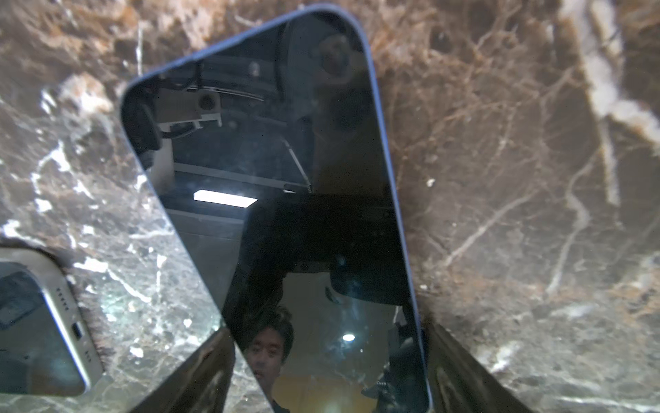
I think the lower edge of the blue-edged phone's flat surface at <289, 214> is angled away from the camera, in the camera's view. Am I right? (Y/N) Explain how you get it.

Normal (right, down, forward): (-0.05, 0.33, -0.94)
Result: Y

